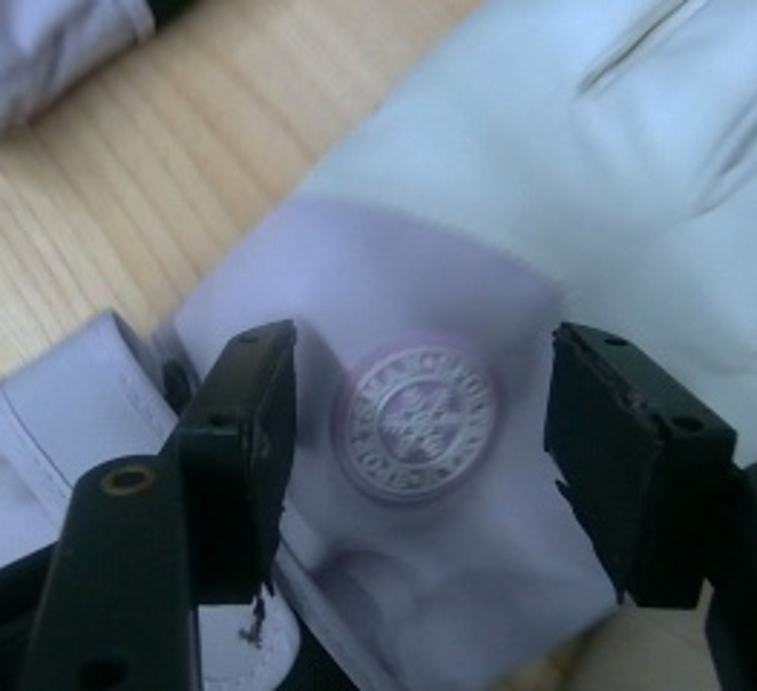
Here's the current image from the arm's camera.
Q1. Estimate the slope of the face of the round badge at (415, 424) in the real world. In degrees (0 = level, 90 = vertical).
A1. 24°

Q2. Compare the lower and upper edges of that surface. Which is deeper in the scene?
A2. the lower edge

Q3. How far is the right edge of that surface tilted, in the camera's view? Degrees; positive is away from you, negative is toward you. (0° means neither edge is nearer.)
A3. 12

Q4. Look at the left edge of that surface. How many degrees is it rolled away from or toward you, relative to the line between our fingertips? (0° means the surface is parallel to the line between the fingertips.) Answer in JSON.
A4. {"direction": "toward", "degrees": 6}

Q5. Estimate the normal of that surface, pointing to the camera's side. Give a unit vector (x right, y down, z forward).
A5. [0.14, 0.23, -0.96]

